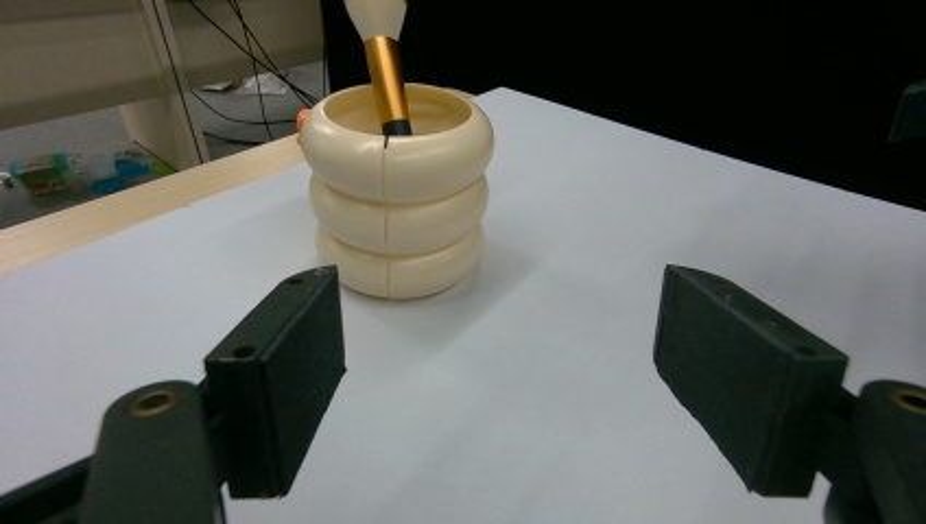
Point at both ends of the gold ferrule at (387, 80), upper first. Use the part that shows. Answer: (379, 36) and (394, 121)
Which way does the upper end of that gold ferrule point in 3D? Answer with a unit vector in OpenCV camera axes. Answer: [-0.18, -0.98, 0.03]
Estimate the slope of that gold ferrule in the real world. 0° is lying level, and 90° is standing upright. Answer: 48 deg
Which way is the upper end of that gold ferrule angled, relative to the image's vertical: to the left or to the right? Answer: Left
